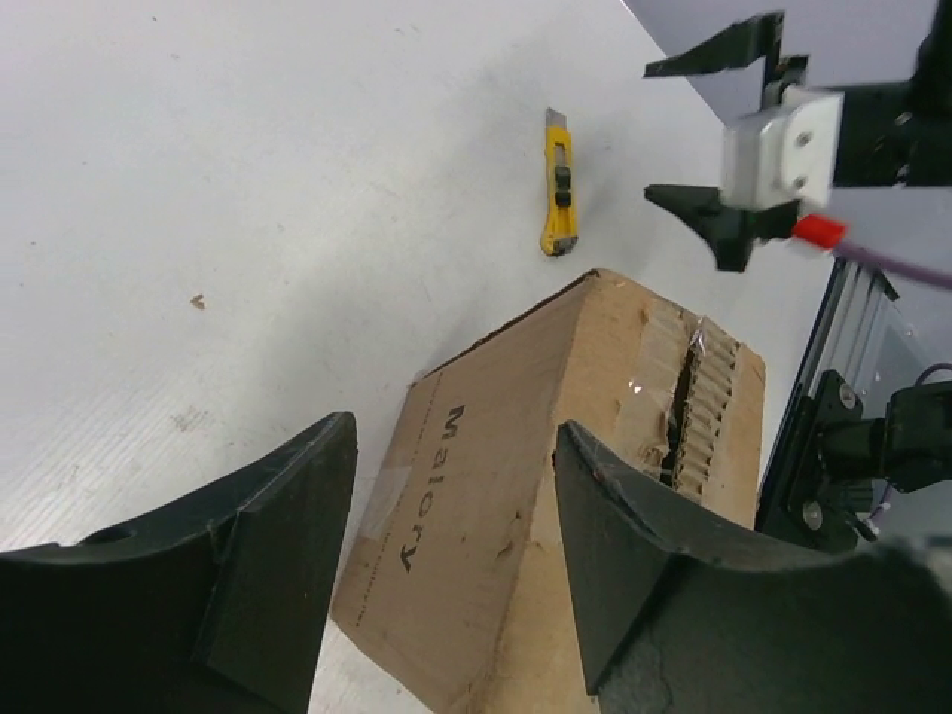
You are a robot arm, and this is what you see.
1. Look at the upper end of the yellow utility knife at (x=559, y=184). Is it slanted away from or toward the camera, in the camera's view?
away from the camera
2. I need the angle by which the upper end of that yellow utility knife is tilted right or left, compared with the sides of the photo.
left by 2 degrees
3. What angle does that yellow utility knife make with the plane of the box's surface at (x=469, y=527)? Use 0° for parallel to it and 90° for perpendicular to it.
14 degrees
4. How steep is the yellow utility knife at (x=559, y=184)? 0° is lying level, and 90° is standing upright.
4 degrees
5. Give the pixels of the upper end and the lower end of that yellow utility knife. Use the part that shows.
(x=557, y=108) and (x=562, y=256)
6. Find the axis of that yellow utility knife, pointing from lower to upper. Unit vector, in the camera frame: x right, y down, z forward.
x=0.02, y=-0.94, z=0.35
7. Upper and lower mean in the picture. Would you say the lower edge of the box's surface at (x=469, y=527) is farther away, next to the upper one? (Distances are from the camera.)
no
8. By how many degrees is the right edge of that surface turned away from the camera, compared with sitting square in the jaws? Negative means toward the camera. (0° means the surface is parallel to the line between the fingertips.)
-60
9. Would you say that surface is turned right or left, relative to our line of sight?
left
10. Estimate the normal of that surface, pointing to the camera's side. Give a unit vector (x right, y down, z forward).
x=-0.87, y=-0.39, z=-0.31
